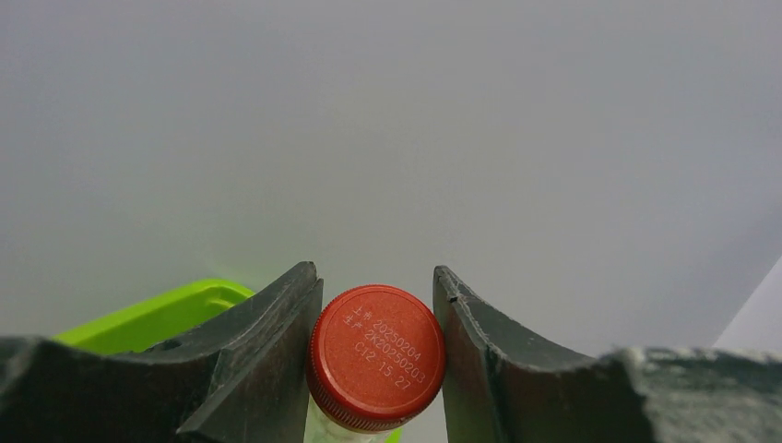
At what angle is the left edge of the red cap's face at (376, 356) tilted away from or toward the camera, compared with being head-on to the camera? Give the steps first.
Normal (right, down, forward): x=0.24, y=-0.53, z=-0.82
Result: Toward by 12°.

